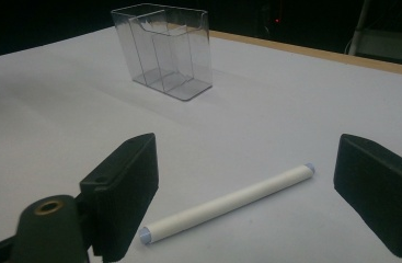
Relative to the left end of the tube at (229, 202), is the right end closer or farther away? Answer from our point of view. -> Farther away.
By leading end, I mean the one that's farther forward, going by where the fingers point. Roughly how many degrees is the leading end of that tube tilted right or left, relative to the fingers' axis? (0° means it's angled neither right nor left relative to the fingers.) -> Right by 68°.
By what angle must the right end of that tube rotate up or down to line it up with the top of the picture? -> Turn it down by 22°.
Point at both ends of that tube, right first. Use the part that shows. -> (314, 168) and (140, 238)
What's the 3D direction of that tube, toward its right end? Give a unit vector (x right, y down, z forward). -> x=0.93, y=-0.27, z=0.23
